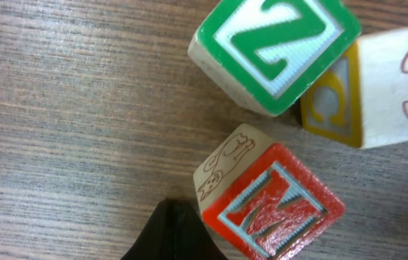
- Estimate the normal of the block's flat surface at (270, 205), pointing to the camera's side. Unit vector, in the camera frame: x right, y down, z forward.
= (0.13, 0.15, -0.98)
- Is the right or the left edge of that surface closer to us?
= The left edge.
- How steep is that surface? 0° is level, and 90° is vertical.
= 3°.
